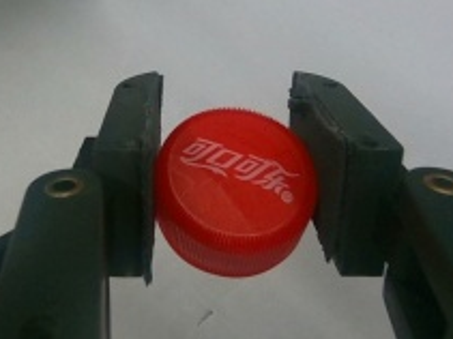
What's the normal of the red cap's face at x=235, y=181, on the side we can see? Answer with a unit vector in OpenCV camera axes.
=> [0.14, -0.43, -0.89]
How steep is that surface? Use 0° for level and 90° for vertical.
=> 12 deg.
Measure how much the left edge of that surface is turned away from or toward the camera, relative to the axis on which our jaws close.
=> Toward by 3 deg.
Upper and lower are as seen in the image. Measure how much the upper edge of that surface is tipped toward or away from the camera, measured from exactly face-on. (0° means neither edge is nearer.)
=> Away by 25 deg.
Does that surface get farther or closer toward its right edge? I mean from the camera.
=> Farther.
